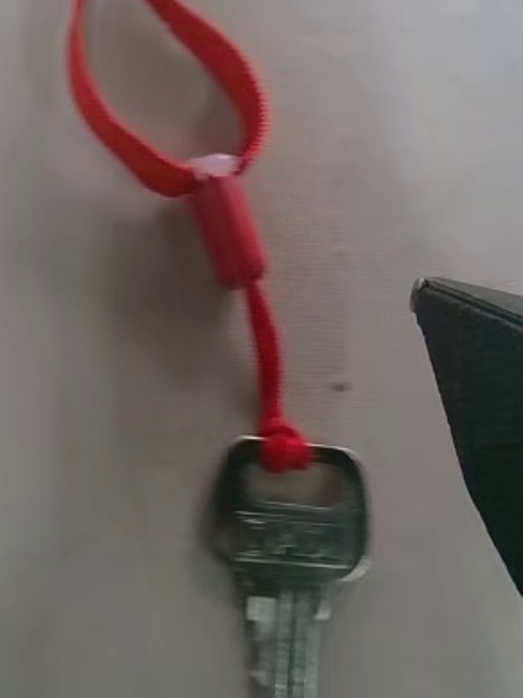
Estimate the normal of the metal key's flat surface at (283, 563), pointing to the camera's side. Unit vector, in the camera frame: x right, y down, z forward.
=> x=0.16, y=-0.24, z=-0.96
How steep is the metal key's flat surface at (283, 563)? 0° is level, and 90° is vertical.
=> 8 deg
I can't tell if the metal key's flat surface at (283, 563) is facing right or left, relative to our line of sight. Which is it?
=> Right
